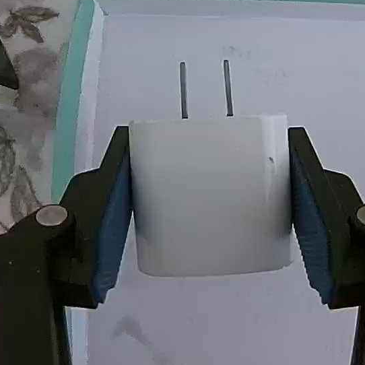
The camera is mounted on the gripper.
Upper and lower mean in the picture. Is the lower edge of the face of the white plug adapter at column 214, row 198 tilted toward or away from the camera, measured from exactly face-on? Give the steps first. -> Normal (right, down, forward): x=-0.10, y=0.25, z=-0.96
Result: away
